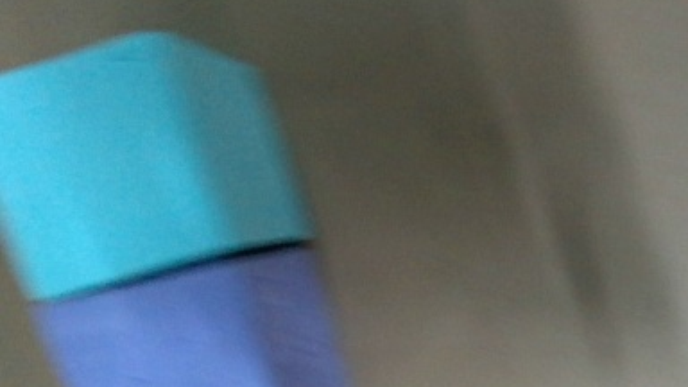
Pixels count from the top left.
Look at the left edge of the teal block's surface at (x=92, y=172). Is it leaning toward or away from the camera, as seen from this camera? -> Away from the camera.
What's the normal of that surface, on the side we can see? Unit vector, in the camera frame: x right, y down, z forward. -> (-0.31, 0.03, -0.95)
